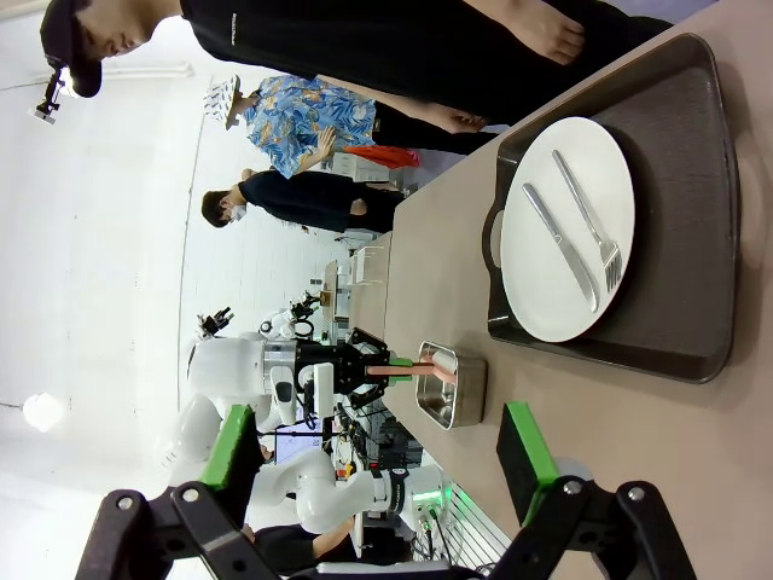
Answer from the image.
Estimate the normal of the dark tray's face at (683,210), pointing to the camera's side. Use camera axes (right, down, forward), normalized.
x=-0.95, y=-0.07, z=-0.32
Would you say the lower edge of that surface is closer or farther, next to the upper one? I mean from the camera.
Closer.
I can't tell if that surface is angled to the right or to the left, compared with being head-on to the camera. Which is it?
To the left.
